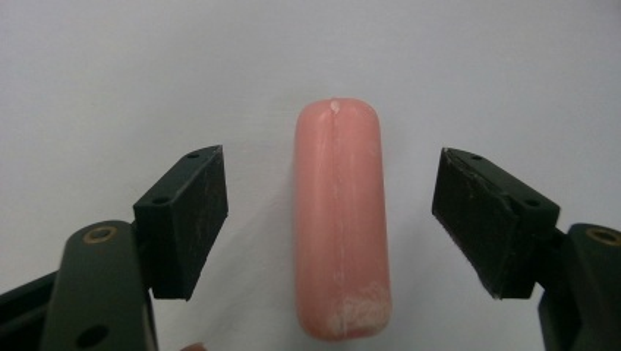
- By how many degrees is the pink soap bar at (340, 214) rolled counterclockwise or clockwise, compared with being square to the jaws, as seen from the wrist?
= 0 deg
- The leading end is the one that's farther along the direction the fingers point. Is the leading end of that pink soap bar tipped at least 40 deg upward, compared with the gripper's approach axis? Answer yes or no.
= yes
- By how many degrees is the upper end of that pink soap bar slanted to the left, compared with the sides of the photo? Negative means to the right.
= 1
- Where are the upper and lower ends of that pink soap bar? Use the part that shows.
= (338, 98) and (342, 340)
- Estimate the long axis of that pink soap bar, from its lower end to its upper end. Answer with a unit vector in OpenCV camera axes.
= [0.00, -0.97, 0.24]
